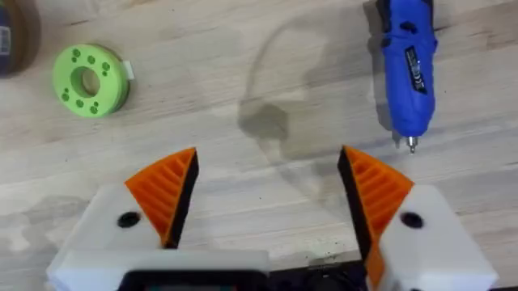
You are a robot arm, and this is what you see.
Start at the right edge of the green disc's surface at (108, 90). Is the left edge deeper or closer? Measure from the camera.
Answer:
deeper
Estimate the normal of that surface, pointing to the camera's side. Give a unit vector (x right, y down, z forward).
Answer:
x=-0.11, y=0.25, z=-0.96
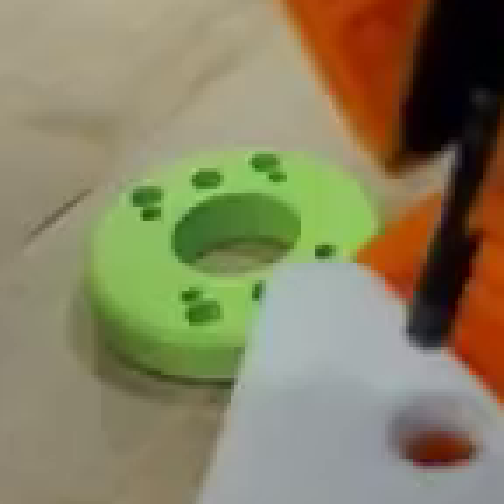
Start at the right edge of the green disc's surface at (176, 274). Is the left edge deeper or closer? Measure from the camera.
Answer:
deeper
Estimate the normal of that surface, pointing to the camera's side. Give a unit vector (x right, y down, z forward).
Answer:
x=-0.12, y=-0.74, z=-0.66
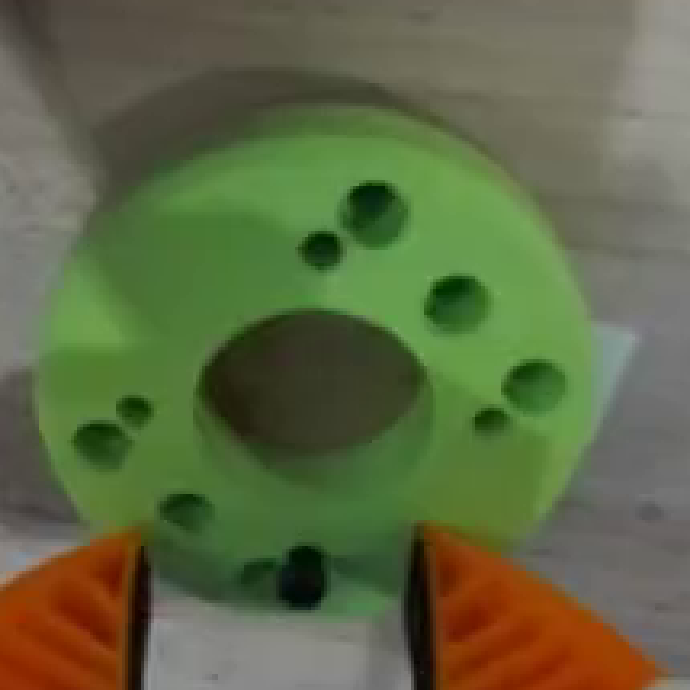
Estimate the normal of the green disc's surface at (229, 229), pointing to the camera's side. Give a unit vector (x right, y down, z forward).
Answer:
x=0.04, y=0.47, z=-0.88
